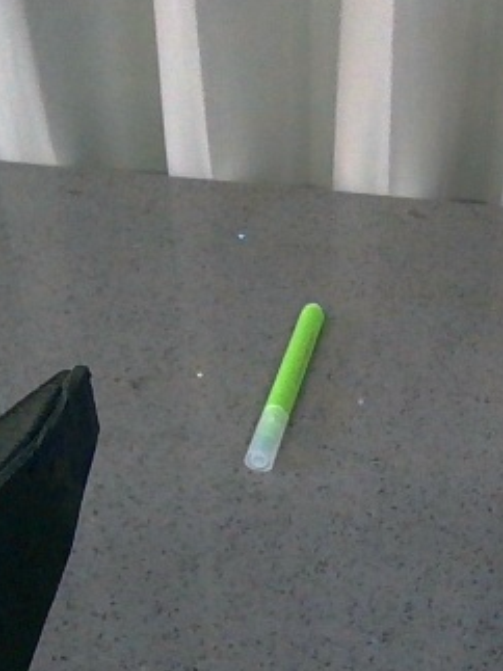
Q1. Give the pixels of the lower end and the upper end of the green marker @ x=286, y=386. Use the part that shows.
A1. x=255, y=471 and x=316, y=304

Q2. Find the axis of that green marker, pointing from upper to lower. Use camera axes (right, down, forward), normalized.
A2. [-0.28, 0.63, -0.72]

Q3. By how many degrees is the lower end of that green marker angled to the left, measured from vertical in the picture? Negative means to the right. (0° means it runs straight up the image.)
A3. 20

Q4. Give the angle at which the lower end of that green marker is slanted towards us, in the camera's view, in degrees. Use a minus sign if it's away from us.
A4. 44

